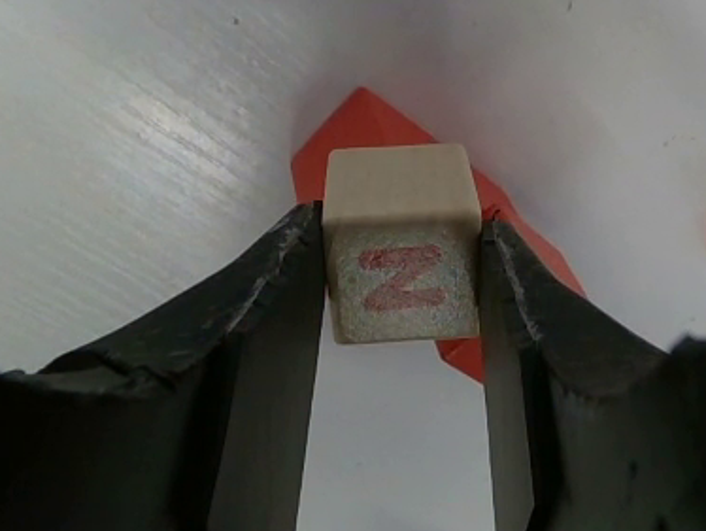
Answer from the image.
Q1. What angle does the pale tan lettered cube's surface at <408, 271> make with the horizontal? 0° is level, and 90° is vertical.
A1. 12°

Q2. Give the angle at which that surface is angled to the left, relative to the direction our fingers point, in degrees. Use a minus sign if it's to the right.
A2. -7

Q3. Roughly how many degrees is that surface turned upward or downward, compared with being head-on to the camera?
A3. 35° down

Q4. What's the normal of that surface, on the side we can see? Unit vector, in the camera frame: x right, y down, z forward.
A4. x=0.01, y=0.56, z=-0.83

